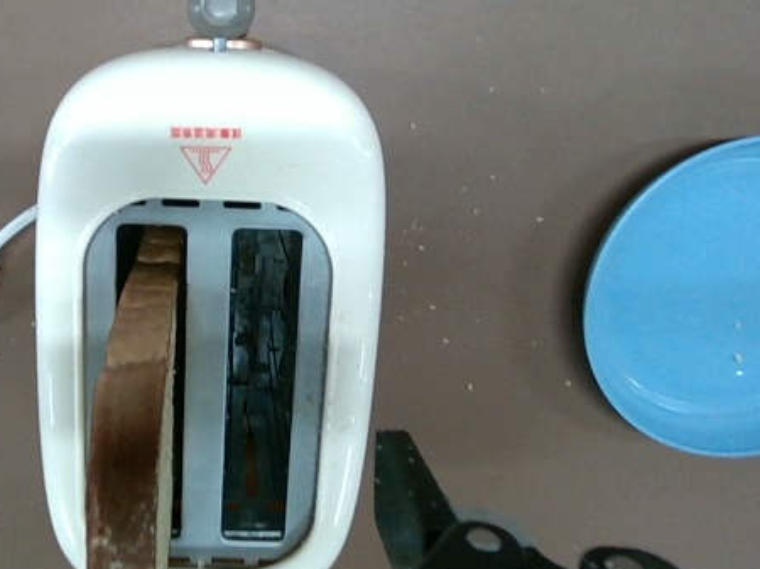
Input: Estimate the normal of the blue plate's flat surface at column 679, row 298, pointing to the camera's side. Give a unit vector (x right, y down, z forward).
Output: (0.24, 0.32, -0.92)
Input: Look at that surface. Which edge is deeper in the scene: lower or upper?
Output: Lower
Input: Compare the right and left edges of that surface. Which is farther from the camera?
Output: Right
